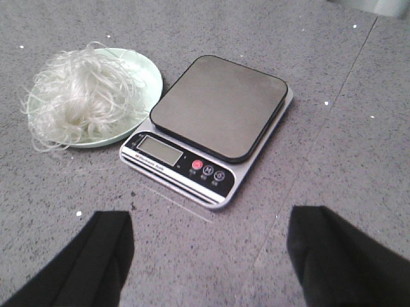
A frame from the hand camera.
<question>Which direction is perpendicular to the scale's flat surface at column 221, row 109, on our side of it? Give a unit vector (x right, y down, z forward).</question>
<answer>[-0.05, -0.55, -0.83]</answer>
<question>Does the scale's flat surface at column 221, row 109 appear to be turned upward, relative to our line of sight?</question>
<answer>yep</answer>
